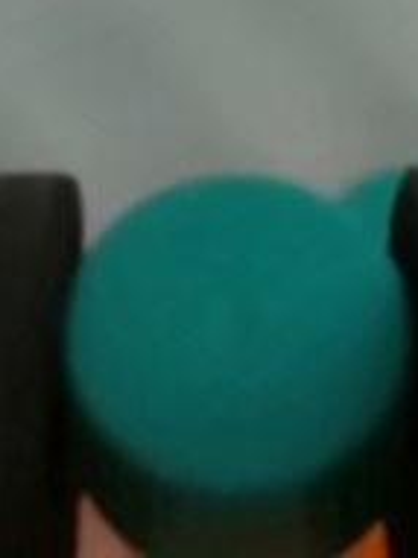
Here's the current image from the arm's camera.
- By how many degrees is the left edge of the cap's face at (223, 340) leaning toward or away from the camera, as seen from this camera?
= Toward by 2°.
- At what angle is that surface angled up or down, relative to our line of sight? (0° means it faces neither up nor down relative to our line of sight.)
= Up by 29°.
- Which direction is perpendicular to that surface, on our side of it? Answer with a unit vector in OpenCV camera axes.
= [0.02, -0.52, -0.85]
